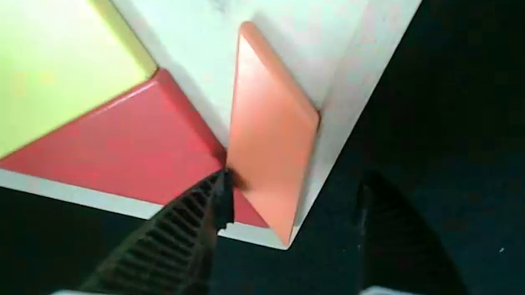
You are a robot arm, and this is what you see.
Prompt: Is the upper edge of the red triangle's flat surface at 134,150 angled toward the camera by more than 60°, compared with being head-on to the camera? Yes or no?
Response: No.

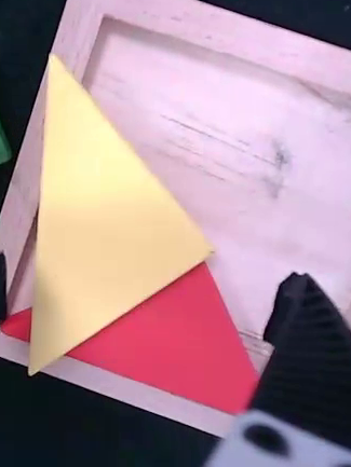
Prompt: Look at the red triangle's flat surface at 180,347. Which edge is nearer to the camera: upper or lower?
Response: The upper edge.

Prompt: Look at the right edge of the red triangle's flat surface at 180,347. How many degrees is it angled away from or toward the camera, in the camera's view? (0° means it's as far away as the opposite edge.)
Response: Away from the camera by 7°.

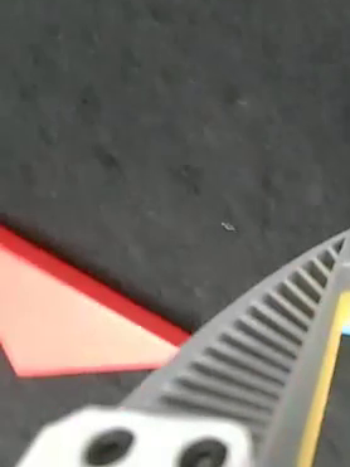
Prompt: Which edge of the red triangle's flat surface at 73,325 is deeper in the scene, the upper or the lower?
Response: The lower edge.

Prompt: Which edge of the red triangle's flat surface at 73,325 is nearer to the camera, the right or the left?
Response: The right edge.

